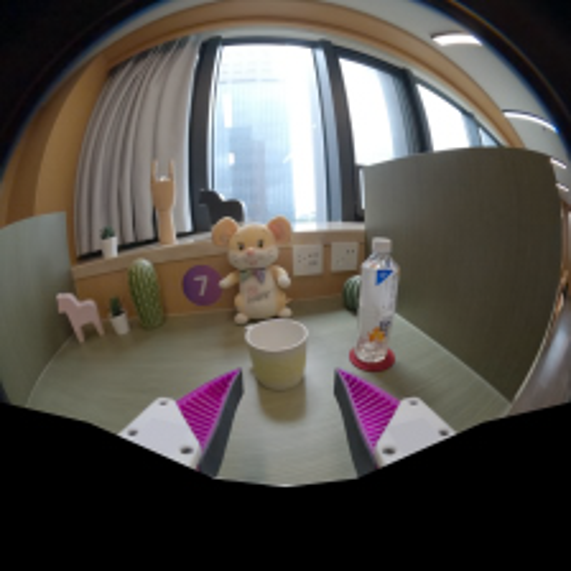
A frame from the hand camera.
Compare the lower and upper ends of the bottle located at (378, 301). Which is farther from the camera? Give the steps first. Ends: upper (382, 238); lower (368, 363)
Axis, lower to upper (right, down, forward): [-0.02, -0.97, -0.26]
Result: Lower
